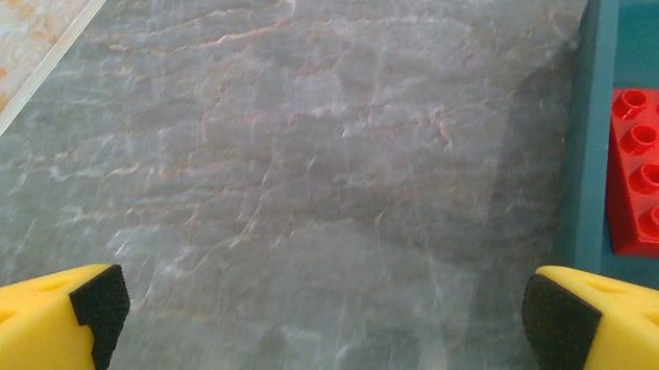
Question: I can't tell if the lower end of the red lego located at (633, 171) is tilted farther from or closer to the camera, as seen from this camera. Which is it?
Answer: Closer

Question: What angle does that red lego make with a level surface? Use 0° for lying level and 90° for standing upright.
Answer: 4 degrees

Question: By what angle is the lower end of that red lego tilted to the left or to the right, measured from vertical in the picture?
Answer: Right by 1 degree

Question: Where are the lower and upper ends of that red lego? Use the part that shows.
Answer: (633, 256) and (632, 89)

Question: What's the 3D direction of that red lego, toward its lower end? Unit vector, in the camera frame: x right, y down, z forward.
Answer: [-0.26, 0.93, -0.26]

